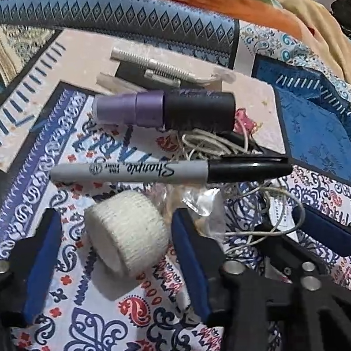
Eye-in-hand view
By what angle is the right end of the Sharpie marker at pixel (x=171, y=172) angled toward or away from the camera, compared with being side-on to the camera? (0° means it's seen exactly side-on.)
0 deg

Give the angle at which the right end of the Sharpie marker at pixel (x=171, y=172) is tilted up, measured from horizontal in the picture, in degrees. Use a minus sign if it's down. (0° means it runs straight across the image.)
2

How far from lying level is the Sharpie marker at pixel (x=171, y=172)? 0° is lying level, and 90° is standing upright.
20 deg

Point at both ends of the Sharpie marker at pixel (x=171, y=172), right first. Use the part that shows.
(x=293, y=167) and (x=49, y=173)

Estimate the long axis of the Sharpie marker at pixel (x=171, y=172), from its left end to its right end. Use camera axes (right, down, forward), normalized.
(1.00, -0.02, 0.01)

